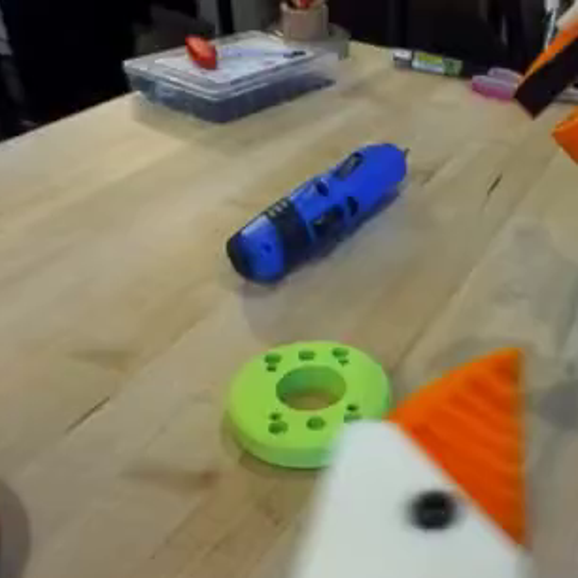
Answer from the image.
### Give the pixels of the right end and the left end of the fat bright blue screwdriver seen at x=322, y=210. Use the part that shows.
x=403, y=149 and x=238, y=273

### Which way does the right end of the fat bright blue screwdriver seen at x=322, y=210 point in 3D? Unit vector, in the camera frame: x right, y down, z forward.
x=0.60, y=-0.53, z=0.60

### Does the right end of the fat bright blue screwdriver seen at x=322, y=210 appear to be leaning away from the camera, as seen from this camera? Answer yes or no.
Yes

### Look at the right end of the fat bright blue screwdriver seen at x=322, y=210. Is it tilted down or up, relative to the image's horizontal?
Up

